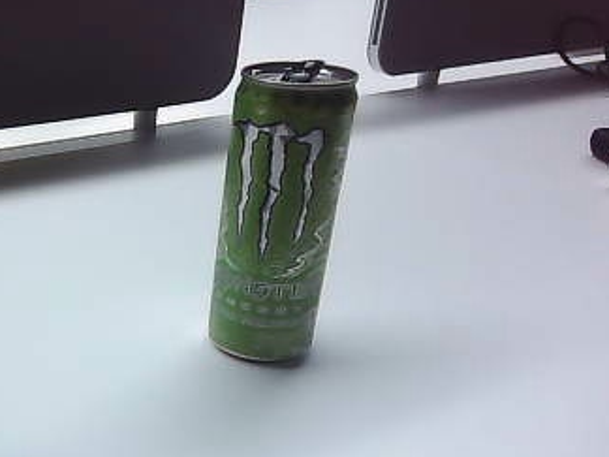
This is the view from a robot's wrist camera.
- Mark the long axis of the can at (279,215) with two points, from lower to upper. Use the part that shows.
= (252,359) and (309,60)
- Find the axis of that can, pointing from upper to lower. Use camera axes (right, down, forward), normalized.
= [-0.16, 0.92, 0.35]
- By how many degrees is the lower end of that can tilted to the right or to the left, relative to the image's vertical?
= 11° left
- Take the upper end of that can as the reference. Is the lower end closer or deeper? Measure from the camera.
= deeper
